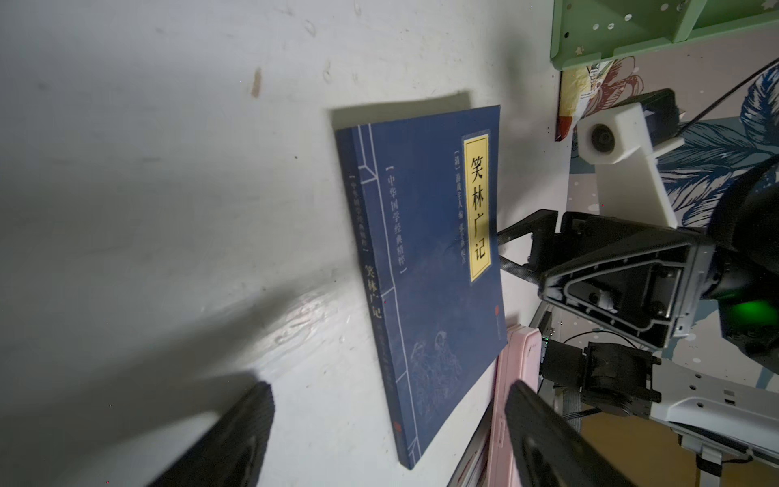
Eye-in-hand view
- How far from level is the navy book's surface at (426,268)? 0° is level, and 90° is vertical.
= 4 degrees
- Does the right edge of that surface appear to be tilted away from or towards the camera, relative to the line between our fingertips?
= Away from the camera
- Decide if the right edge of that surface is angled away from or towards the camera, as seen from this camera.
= Away from the camera
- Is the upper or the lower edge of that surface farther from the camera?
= The lower edge
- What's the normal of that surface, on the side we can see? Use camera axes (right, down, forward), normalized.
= (0.72, 0.15, -0.67)
